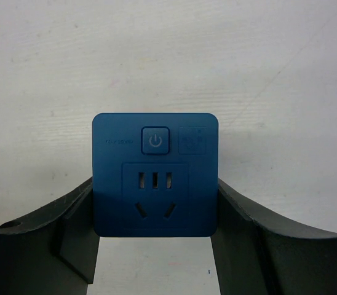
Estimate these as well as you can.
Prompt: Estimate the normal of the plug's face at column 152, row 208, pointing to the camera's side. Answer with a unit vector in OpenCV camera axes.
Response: (0.03, 0.05, -1.00)

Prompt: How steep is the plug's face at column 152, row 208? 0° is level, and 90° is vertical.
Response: 9°

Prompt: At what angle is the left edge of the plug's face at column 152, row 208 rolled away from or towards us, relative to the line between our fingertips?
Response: Away by 1°

